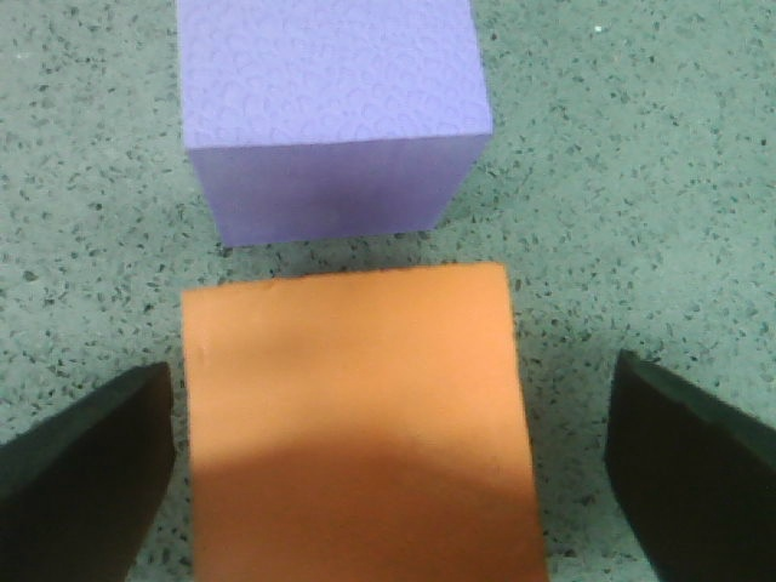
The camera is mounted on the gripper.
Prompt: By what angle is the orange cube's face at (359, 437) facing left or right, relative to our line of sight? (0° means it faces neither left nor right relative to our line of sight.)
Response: 4° right

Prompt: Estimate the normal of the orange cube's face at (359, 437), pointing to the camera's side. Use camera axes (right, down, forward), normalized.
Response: [0.11, -0.25, -0.96]

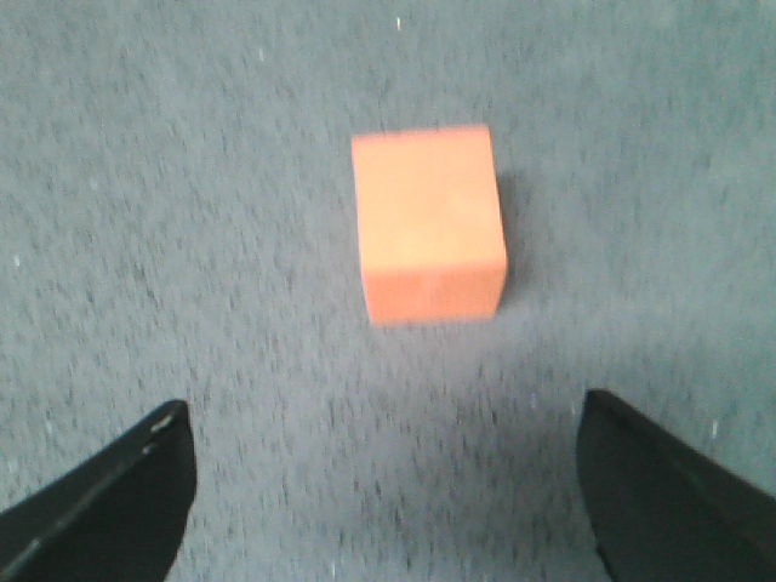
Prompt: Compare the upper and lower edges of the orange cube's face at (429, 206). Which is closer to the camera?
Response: lower

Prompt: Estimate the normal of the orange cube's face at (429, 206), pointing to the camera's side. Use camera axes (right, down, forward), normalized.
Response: [-0.04, -0.38, -0.92]

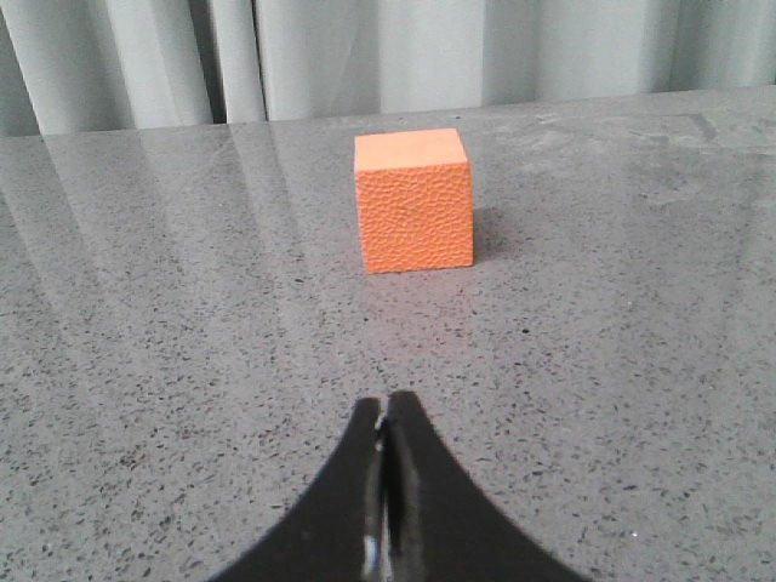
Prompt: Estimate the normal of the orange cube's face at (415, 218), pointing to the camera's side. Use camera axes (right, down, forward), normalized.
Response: [0.03, 0.53, -0.85]

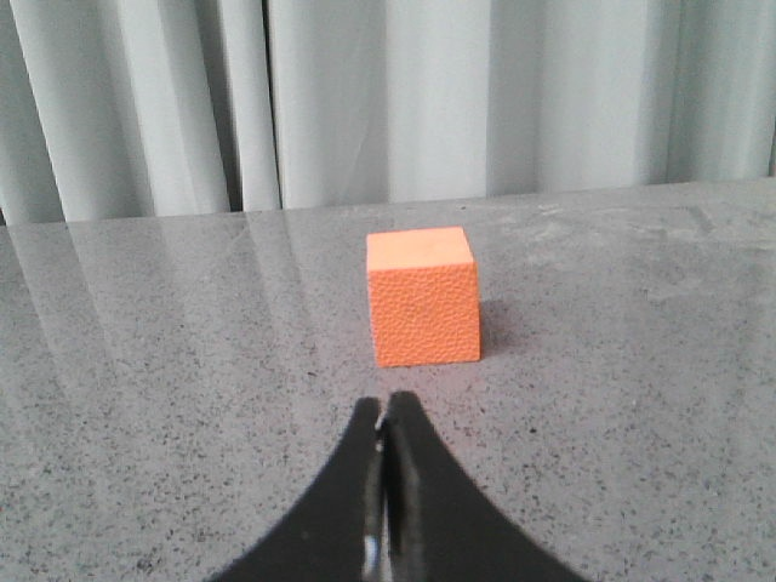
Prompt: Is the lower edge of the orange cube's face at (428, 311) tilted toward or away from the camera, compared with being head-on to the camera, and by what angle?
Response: 27° away

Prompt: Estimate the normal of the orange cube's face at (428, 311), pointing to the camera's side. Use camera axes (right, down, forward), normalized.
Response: [0.01, 0.42, -0.91]

